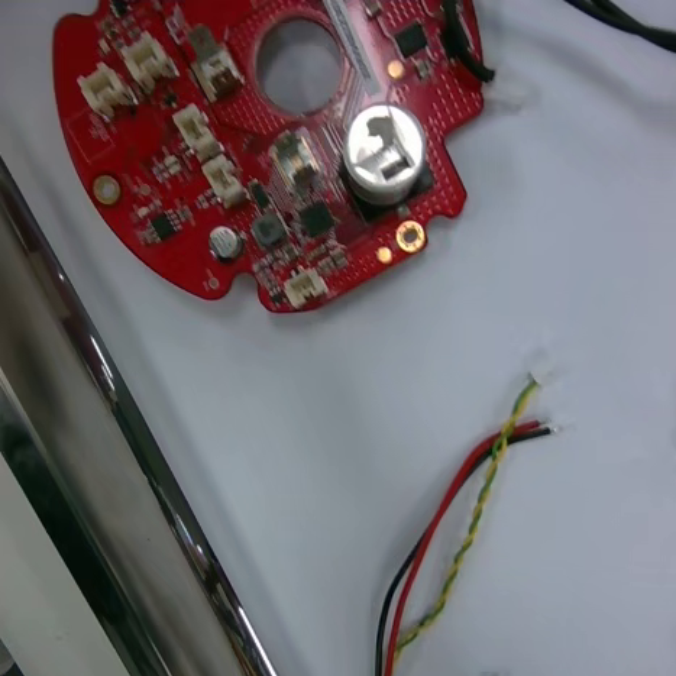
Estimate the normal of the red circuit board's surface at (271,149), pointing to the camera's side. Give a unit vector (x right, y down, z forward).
[-0.03, 0.03, -1.00]
